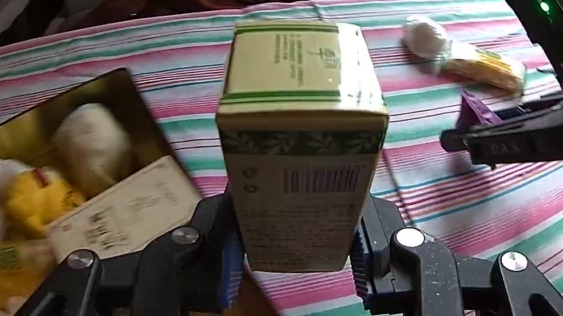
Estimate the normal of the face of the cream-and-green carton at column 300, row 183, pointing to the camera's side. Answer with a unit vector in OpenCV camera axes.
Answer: [-0.03, 0.76, -0.65]
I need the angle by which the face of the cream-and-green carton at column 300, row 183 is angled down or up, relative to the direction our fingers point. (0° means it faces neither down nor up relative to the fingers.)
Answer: down by 21 degrees
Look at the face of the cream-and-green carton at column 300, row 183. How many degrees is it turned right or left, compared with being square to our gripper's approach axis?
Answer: left by 1 degree
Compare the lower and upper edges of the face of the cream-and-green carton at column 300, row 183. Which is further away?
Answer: lower
